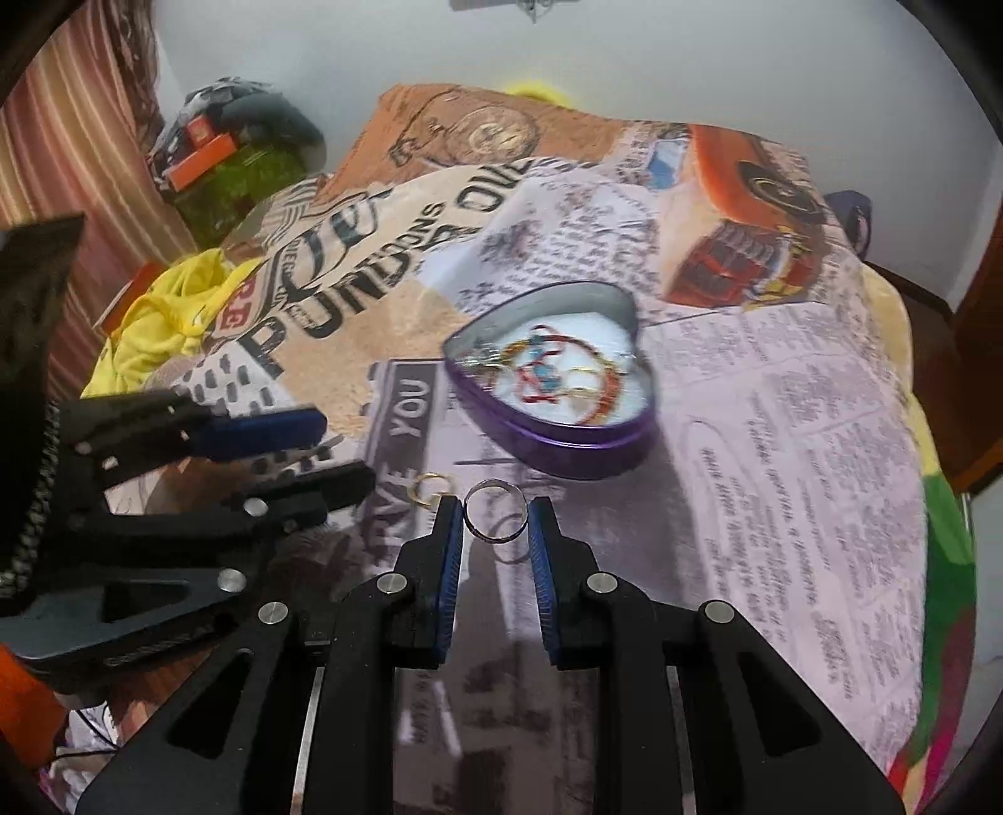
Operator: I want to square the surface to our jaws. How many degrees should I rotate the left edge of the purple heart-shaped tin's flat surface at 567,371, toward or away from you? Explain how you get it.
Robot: Normal (right, down, forward): x=-0.15, y=-0.64, z=-0.76
Line between the fingertips: x=1.00, y=0.00, z=0.04
Result: turn it 10 degrees toward me
